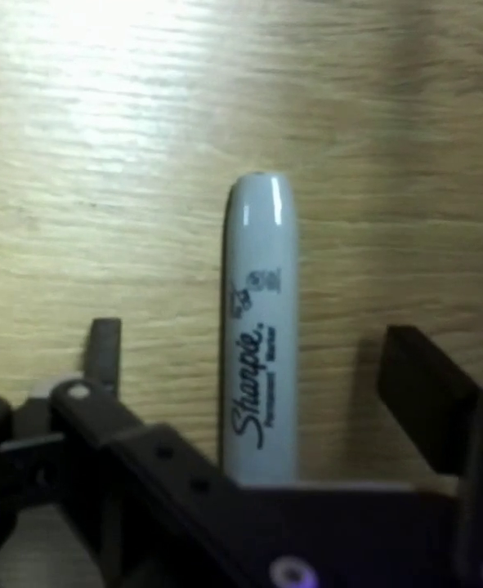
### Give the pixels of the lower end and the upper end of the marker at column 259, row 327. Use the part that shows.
column 257, row 486 and column 260, row 172

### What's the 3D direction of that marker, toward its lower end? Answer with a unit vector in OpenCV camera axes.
x=-0.01, y=1.00, z=0.00

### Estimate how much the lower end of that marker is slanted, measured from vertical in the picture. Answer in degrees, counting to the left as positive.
1

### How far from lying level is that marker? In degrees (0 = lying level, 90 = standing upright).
5 degrees

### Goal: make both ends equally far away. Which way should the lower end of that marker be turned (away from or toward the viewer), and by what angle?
turn it toward the viewer by 3 degrees

